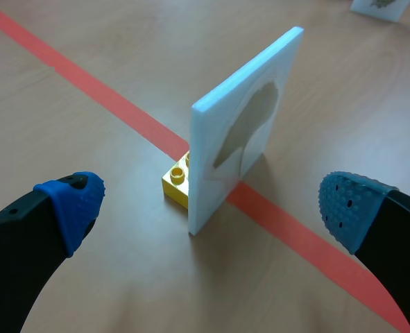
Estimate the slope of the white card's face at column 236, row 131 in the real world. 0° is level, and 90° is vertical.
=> 87°
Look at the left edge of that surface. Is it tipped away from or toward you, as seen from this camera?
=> toward
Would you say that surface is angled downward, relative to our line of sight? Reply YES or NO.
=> YES
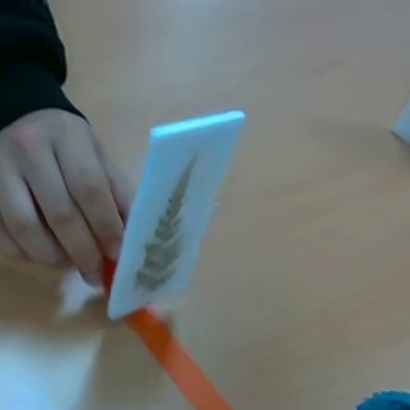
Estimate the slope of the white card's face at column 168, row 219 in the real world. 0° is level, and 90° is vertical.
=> 83°
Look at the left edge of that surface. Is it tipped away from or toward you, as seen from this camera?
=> toward
